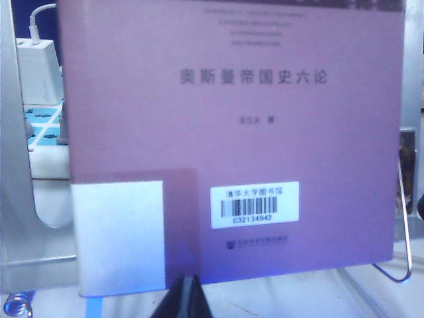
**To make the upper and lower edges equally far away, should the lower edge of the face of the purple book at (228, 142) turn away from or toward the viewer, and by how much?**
Turn it toward the viewer by 6 degrees

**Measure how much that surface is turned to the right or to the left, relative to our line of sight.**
To the right by 14 degrees

